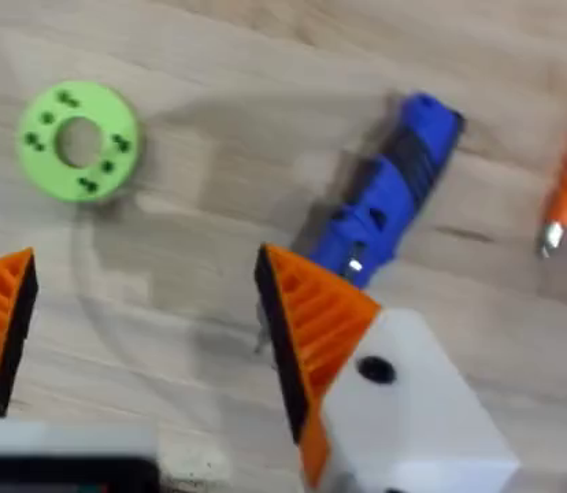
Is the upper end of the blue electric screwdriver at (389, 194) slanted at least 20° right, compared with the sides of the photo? Yes
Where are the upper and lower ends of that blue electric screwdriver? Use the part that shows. (443, 100) and (341, 278)
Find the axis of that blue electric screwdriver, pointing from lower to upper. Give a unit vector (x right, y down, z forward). x=0.47, y=-0.88, z=0.01
